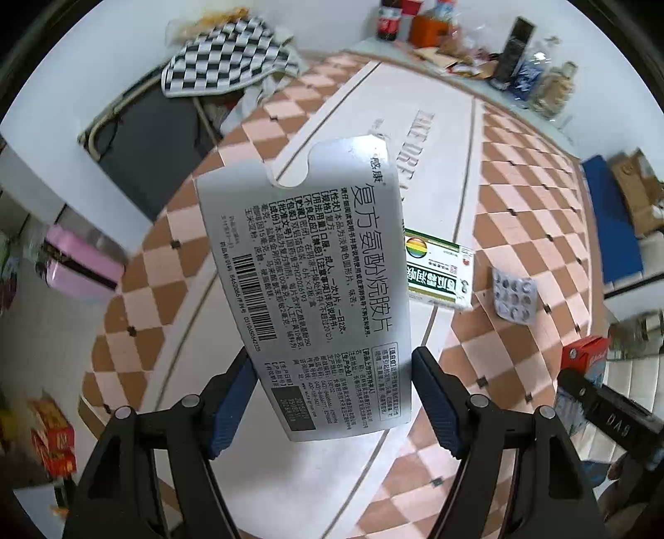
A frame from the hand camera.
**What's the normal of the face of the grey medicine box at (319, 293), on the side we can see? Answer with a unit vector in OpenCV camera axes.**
(0.04, 0.33, -0.94)

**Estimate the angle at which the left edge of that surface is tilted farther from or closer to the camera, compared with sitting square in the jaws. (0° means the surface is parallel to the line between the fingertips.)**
2 degrees closer to the camera

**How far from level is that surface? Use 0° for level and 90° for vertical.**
39 degrees

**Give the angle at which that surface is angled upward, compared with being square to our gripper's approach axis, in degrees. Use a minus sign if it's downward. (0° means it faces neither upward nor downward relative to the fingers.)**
-6

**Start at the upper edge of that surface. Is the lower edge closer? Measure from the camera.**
No

